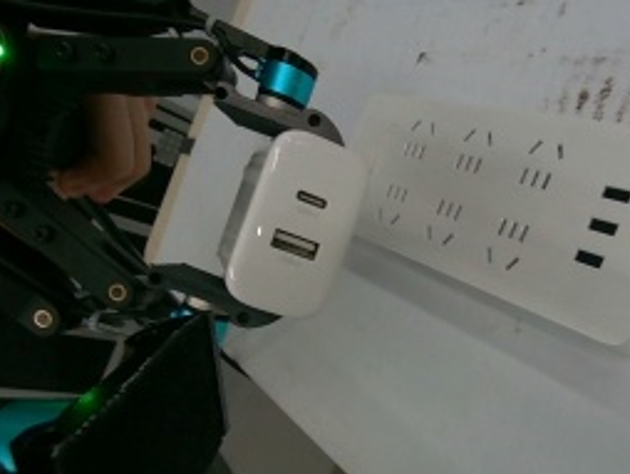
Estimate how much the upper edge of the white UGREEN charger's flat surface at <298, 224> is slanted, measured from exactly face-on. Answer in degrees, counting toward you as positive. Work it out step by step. Normal (right, down, forward): x=0.07, y=0.04, z=-1.00
Result: 1
